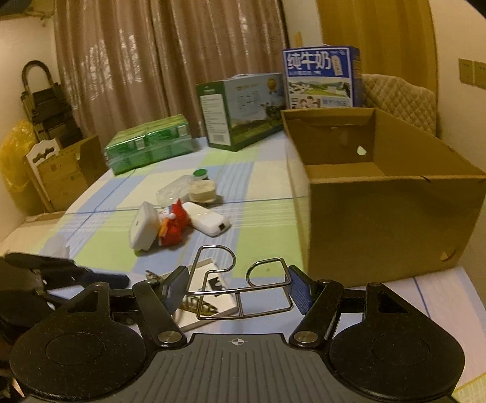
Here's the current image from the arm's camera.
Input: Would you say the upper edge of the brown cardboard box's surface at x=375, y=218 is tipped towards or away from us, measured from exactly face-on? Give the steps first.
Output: Normal (right, down, forward): [-0.10, 0.51, -0.85]
Result: towards us
